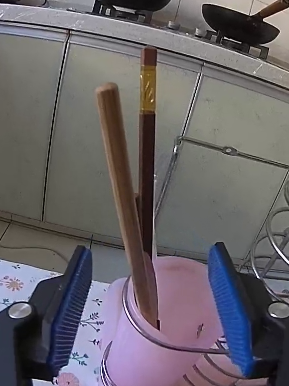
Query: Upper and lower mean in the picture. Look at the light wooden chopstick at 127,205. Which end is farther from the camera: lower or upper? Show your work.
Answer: Ends: upper 103,83; lower 153,326
Axis, lower to upper (right, down, forward): [-0.13, -0.80, -0.58]
Result: The lower end.
